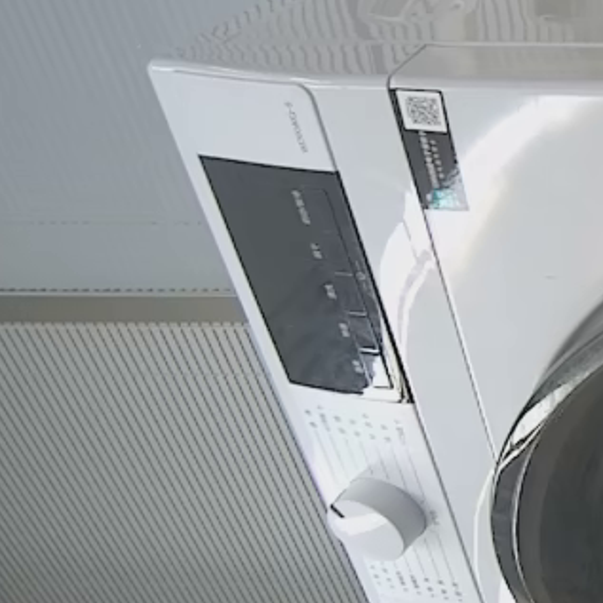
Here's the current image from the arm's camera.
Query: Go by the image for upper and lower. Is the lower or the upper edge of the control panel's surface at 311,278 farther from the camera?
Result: the lower edge
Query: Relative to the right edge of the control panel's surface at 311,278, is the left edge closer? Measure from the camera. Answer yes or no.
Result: no
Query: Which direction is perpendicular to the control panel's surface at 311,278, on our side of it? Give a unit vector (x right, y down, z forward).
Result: (-0.54, 0.57, -0.62)
